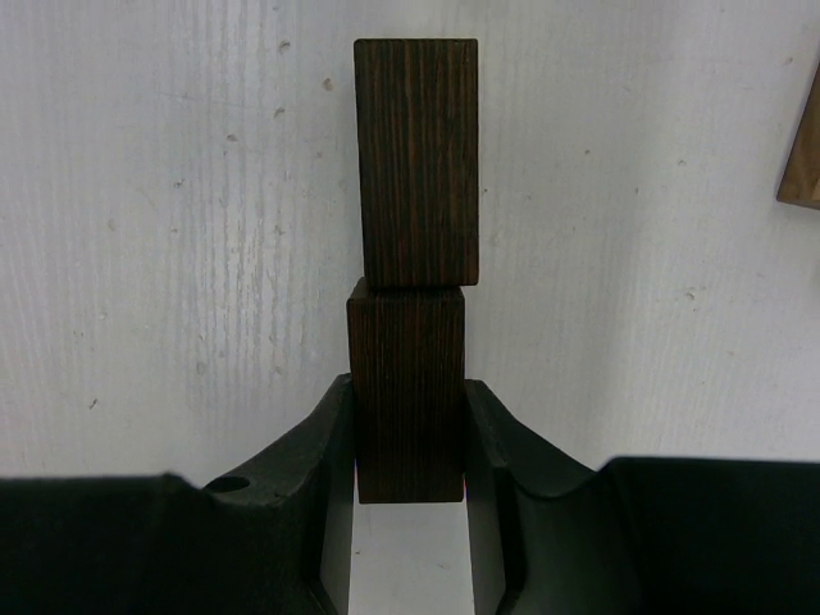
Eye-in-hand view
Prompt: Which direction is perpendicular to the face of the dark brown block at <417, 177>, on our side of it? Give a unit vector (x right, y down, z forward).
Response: [-0.01, 0.25, -0.97]

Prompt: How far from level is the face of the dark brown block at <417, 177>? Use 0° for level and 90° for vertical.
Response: 5 deg.

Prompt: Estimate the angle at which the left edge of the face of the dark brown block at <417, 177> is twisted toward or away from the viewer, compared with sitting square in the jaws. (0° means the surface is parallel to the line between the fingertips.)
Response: Toward by 1 deg.

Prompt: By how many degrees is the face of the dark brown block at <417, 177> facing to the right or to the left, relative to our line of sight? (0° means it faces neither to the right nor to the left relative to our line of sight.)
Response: 0 deg.

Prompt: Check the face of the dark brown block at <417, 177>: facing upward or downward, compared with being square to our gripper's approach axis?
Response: Up.

